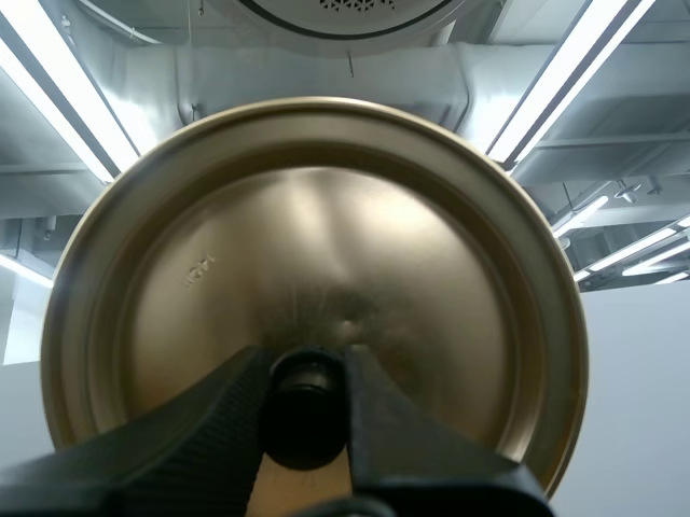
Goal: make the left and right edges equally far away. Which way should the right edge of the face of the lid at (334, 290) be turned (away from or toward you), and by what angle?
Turn it 3 deg away from me.
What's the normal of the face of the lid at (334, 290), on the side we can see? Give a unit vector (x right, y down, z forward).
(-0.02, 0.05, -1.00)
